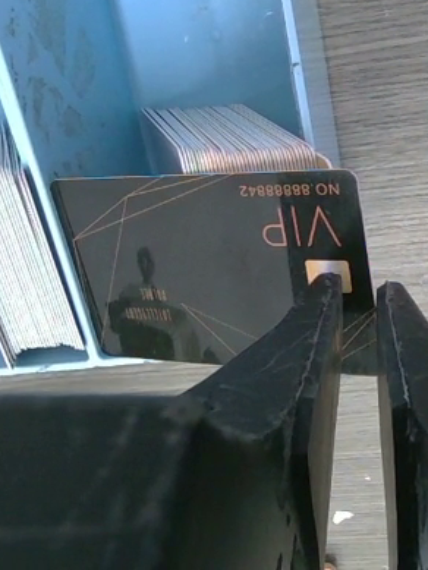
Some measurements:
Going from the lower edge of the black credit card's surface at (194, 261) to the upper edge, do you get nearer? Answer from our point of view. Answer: yes
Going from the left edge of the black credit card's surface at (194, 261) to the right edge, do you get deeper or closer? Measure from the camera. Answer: closer
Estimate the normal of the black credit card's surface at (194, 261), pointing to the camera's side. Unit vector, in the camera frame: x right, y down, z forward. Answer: [-0.52, 0.40, -0.75]
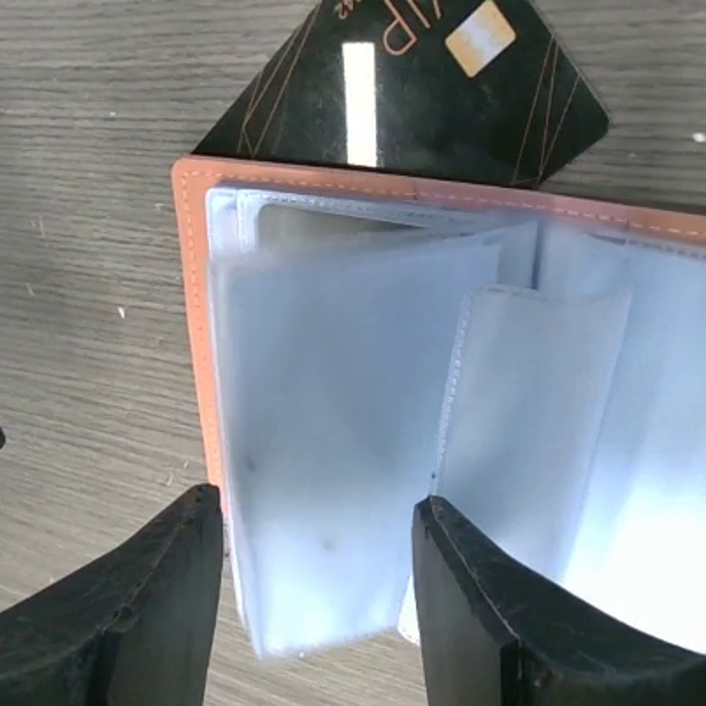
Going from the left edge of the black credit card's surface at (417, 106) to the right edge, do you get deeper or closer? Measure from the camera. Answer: closer
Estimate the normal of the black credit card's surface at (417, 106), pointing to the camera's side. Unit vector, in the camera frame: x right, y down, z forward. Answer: [-0.43, 0.39, -0.81]
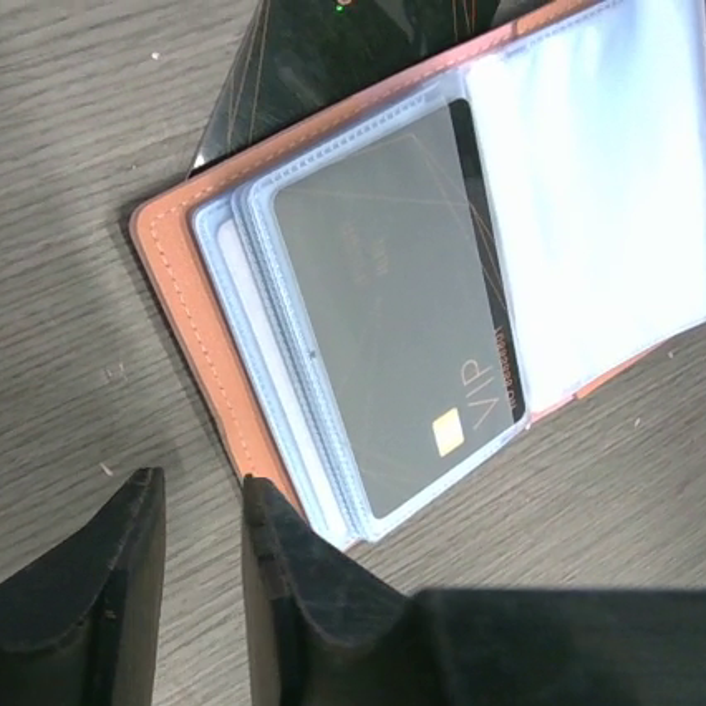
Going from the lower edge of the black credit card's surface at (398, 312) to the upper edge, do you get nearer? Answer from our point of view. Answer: yes
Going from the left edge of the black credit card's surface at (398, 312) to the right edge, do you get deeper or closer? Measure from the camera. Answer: deeper
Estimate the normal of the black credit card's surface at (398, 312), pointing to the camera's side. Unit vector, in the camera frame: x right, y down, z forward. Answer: [0.60, 0.18, -0.78]
